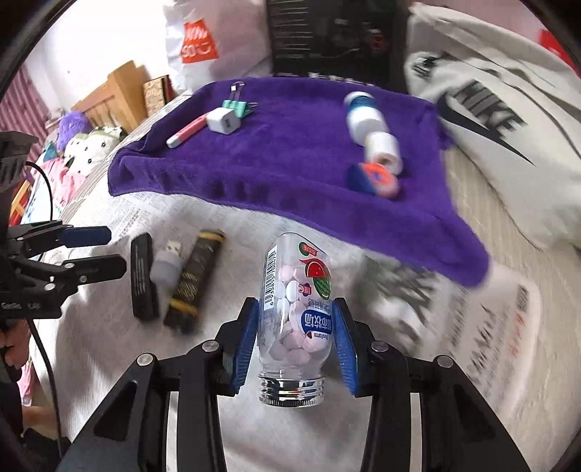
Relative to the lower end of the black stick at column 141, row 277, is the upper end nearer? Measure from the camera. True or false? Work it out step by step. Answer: Ends: upper column 140, row 232; lower column 146, row 322
Axis, lower to upper (right, down, forward): x=-0.37, y=-0.77, z=0.51
Result: False.
